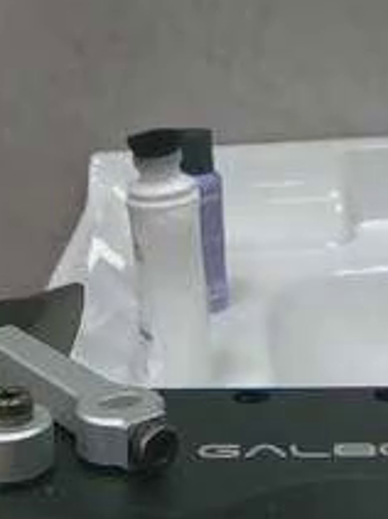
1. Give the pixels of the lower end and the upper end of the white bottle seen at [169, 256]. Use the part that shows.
[183, 388] and [156, 130]
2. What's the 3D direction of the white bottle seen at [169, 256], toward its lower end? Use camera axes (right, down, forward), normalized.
[0.10, 0.95, 0.30]
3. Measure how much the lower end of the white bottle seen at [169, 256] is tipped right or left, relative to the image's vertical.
6° right
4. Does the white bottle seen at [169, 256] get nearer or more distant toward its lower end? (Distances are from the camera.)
more distant
